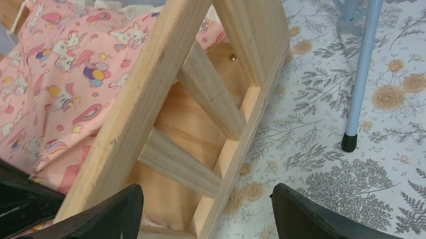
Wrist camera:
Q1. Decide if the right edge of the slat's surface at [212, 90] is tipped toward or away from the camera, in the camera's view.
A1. Away.

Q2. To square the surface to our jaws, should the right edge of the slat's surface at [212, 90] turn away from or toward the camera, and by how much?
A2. Turn it 57° toward the camera.

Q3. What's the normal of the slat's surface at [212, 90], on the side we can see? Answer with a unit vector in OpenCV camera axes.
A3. x=0.85, y=0.26, z=-0.47

